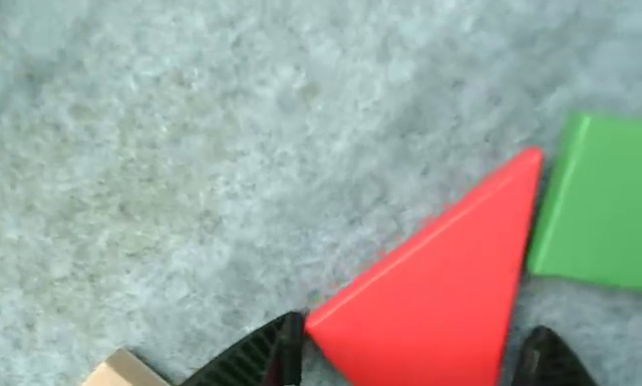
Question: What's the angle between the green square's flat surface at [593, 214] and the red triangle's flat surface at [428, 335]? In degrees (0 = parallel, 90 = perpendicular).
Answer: 4°

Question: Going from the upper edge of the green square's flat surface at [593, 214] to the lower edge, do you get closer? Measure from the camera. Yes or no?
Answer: no

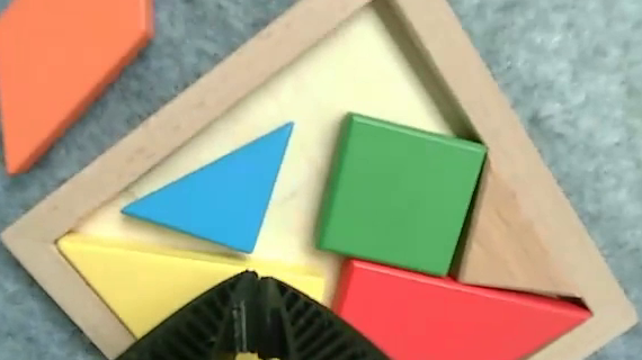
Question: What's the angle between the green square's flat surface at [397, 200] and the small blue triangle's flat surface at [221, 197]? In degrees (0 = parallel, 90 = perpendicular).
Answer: 3°

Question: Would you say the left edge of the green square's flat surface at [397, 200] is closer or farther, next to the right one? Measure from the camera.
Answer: closer

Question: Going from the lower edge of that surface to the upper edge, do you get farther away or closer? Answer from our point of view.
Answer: closer

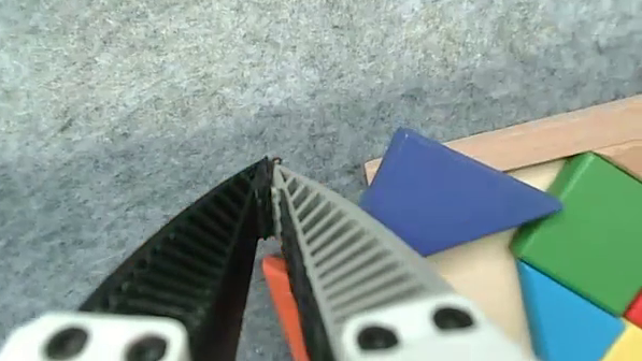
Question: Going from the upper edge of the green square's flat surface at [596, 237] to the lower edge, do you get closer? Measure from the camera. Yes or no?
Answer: no

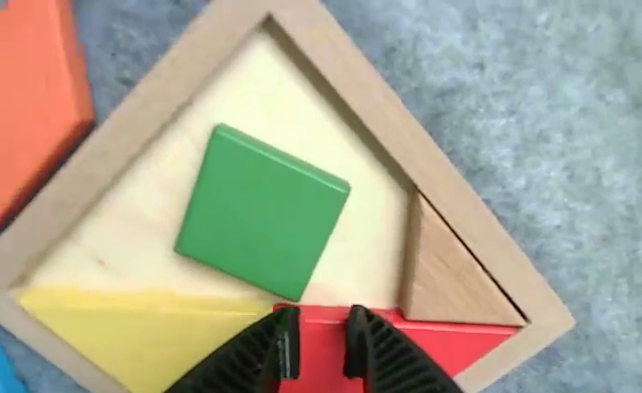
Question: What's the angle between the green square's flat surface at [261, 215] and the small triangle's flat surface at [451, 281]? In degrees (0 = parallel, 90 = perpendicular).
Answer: 3°

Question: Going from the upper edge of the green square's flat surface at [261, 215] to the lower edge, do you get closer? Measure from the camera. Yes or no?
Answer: no

